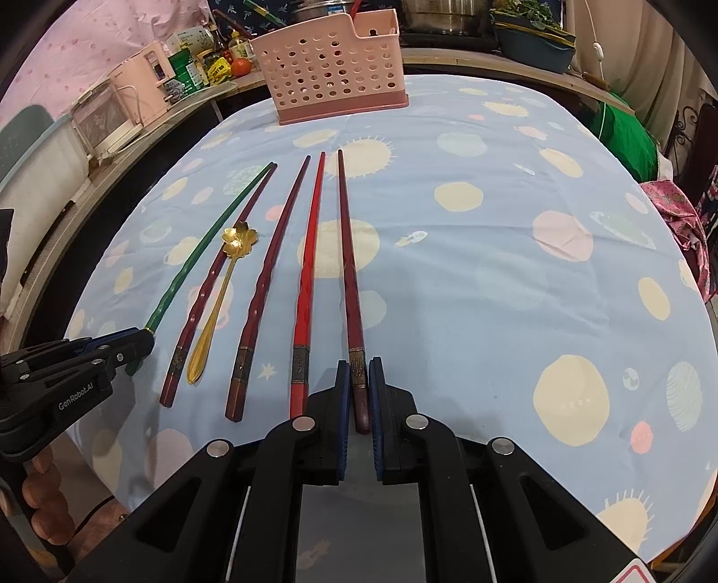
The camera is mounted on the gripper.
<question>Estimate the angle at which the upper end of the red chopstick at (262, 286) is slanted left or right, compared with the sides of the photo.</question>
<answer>Right by 16 deg</answer>
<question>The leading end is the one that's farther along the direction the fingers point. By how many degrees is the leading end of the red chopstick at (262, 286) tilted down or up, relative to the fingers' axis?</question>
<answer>Up by 44 deg</answer>
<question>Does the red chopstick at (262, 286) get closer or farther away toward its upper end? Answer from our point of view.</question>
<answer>Farther away</answer>
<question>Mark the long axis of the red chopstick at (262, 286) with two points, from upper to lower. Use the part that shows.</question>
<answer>(308, 155) and (232, 421)</answer>
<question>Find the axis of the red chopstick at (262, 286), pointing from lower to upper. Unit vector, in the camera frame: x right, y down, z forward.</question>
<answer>x=0.06, y=-0.83, z=0.55</answer>
